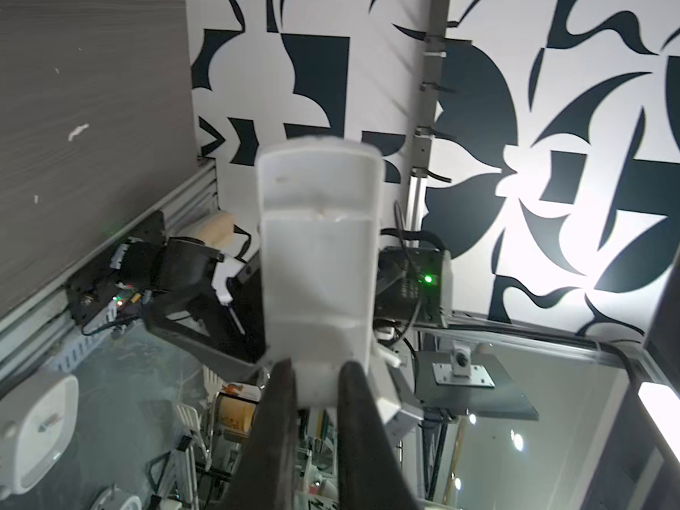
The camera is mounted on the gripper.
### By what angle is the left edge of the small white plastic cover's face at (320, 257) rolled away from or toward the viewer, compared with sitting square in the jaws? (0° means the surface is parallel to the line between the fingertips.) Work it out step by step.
Normal (right, down, forward): (0.02, 0.49, -0.87)
Line between the fingertips: (1.00, -0.01, 0.08)
Result: 3 degrees away.

